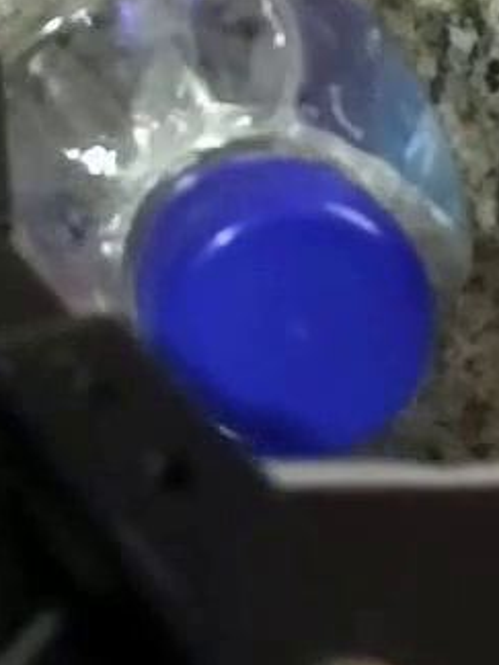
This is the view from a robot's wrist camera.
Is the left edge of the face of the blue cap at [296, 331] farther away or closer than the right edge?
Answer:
Closer
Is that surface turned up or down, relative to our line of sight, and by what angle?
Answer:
Down by 17 deg
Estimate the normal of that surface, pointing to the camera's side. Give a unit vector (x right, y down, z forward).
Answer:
[0.21, 0.28, -0.94]
